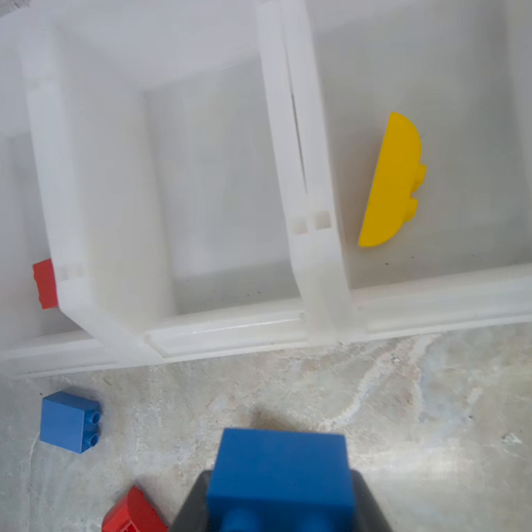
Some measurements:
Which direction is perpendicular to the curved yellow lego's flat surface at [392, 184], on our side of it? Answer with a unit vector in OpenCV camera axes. [-0.28, -0.01, -0.96]
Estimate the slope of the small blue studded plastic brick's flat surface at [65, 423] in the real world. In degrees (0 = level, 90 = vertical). 1 deg
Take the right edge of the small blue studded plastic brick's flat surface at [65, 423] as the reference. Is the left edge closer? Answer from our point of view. no
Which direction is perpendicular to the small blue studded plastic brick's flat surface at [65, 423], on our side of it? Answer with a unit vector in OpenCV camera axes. [-0.29, -0.01, -0.96]
